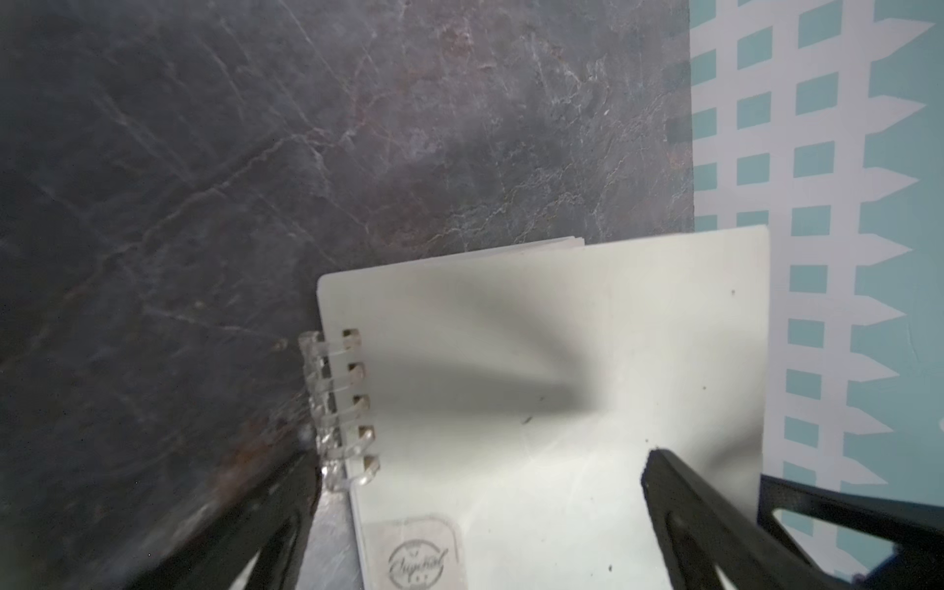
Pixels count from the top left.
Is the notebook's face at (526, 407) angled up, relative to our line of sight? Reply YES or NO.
NO

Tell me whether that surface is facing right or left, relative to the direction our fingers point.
right

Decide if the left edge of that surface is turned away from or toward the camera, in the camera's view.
toward

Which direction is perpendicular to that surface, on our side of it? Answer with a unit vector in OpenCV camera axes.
[0.15, 0.16, -0.97]

